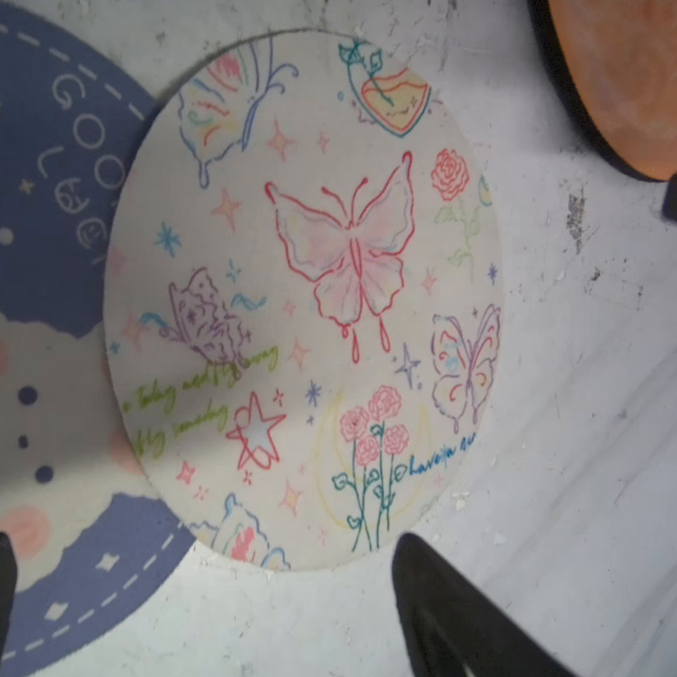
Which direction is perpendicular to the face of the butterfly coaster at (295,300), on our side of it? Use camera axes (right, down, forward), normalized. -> [0.61, 0.11, -0.79]
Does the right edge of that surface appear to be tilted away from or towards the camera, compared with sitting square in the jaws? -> Away from the camera.
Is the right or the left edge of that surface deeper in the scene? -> The right edge.
